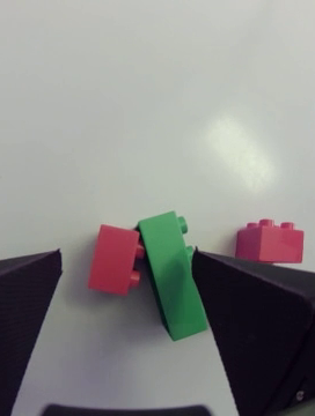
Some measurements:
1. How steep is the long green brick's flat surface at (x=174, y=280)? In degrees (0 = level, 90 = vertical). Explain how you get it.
Normal (right, down, forward): [0.11, -0.17, -0.98]
Up: [0.14, -0.15, -0.98]
Result: 2 degrees
